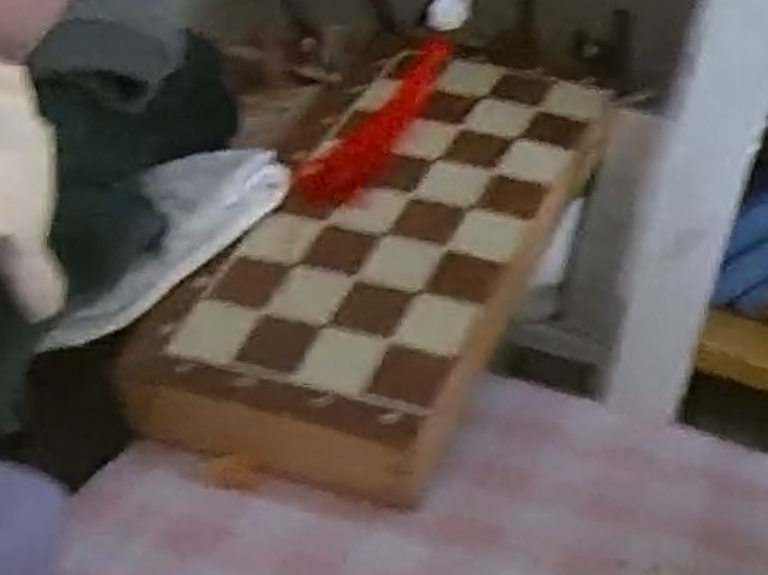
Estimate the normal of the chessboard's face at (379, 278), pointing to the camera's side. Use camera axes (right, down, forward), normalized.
x=-0.05, y=-0.71, z=-0.70

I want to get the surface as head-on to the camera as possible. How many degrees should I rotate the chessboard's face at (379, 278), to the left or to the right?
Turn it 4° right

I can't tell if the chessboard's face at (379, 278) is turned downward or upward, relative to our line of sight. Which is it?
Up

